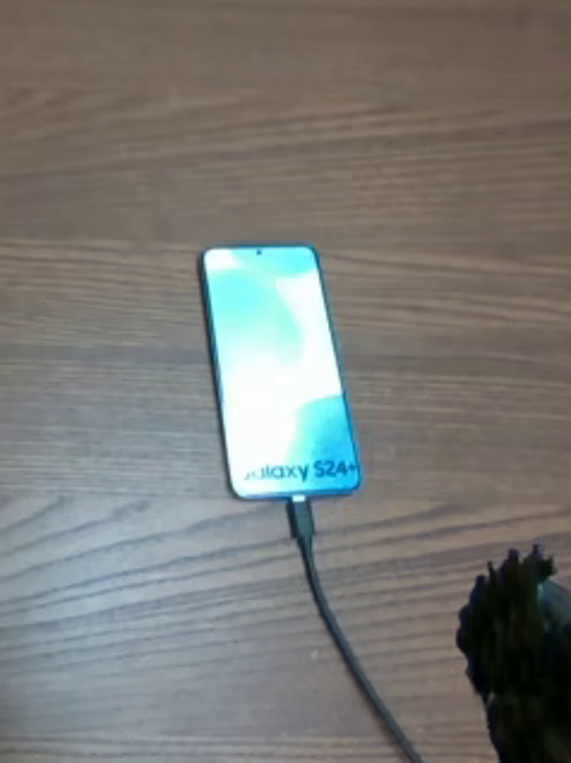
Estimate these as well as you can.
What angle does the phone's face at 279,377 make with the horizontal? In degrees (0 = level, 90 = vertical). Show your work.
Normal (right, down, forward): (0.30, -0.33, -0.90)
Up: (0.32, -0.32, -0.89)
Result: 1°.
